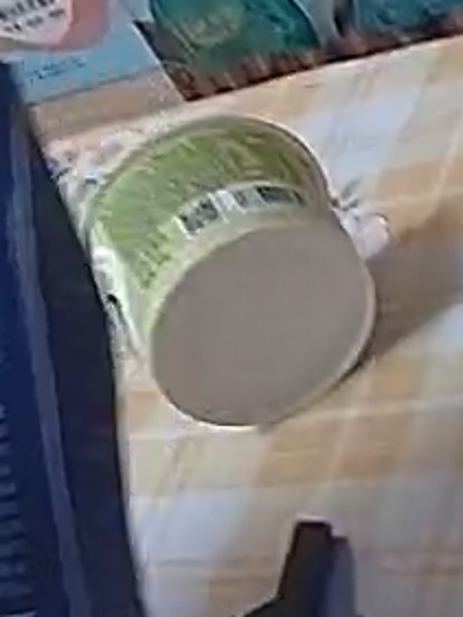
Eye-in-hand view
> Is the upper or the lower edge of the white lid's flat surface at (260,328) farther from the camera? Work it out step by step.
Normal (right, down, forward): (0.34, 0.54, -0.77)
Result: lower
